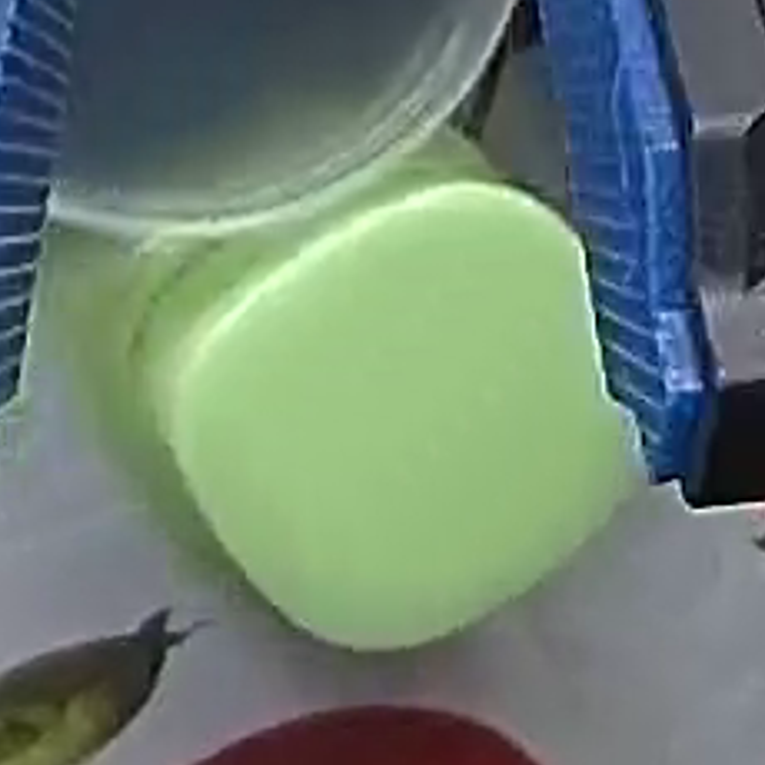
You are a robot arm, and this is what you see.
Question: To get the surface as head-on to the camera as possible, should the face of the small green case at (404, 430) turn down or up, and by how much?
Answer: Turn it 17° up

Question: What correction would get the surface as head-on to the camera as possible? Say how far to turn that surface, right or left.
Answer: Turn it 21° left

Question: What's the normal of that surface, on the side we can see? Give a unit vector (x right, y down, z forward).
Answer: [0.33, 0.26, -0.91]

